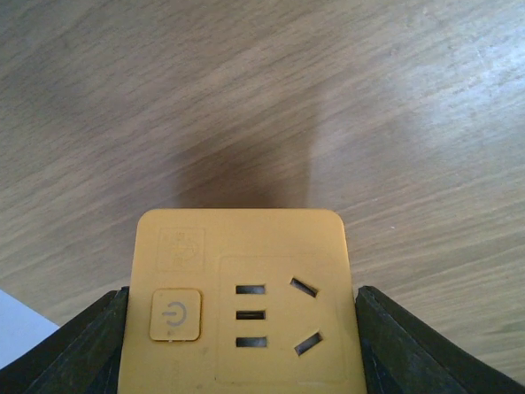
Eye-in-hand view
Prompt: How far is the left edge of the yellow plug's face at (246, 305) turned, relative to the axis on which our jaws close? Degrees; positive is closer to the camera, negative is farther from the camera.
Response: 3

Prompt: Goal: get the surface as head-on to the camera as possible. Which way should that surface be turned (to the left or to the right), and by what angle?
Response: Turn it left by 3°

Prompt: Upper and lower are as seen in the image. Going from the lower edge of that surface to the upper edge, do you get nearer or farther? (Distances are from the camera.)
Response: Farther

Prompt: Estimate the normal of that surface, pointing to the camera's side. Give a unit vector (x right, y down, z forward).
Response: [0.09, -0.43, -0.90]

